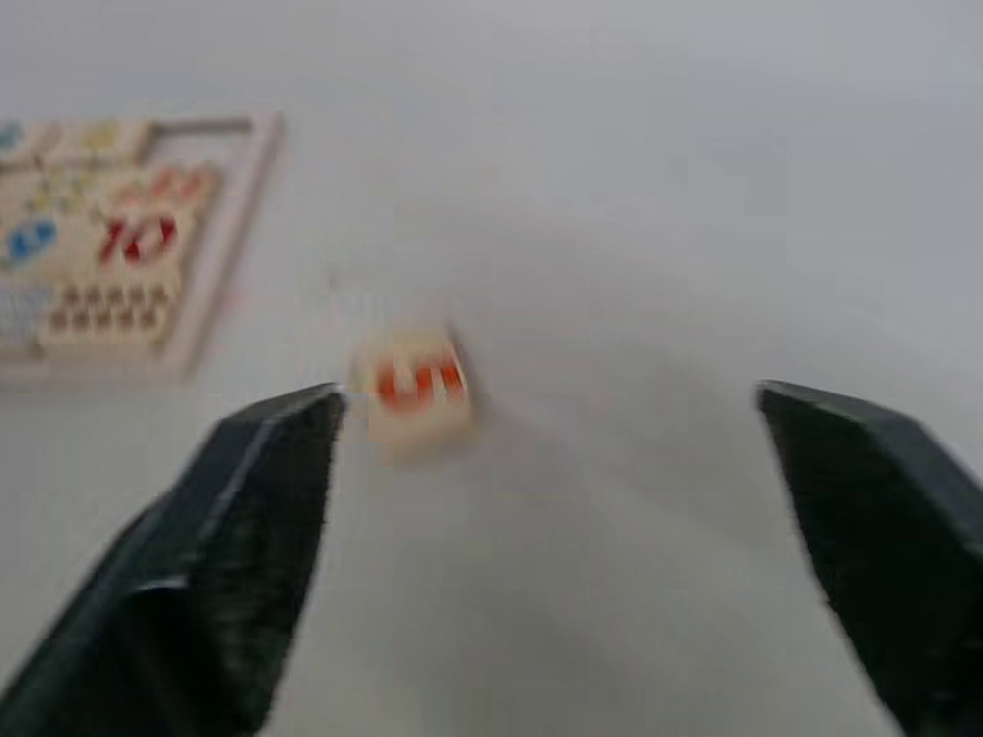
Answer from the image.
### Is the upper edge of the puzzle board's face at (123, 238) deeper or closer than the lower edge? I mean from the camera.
Deeper

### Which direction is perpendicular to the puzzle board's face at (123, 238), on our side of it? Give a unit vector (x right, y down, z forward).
[-0.01, -0.61, -0.79]

